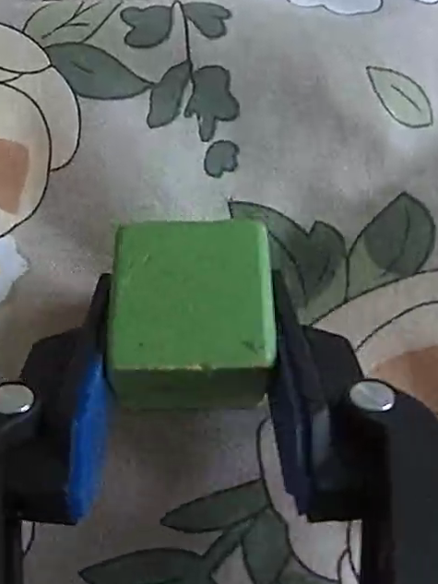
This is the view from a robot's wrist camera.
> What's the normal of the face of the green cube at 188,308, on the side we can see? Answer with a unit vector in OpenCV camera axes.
(-0.01, -0.38, -0.93)
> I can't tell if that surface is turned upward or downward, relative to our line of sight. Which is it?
up
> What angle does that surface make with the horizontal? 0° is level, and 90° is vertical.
4 deg
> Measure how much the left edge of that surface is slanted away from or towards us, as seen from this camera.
4 deg away
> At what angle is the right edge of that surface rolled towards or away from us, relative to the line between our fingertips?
4 deg towards
